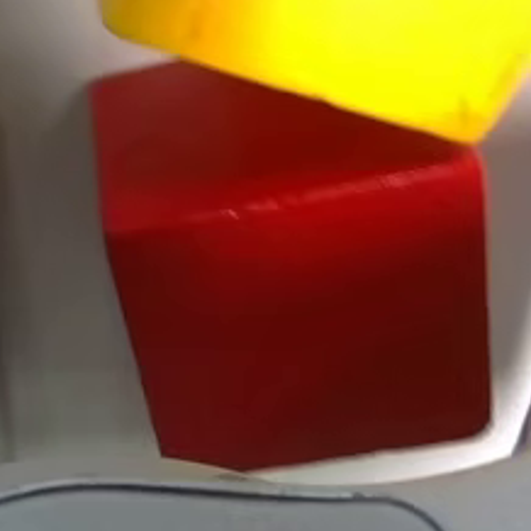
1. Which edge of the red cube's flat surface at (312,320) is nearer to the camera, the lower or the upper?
upper
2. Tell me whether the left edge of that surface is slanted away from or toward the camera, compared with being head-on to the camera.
toward
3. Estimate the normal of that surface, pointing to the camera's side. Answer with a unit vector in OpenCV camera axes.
[0.16, 0.56, -0.82]
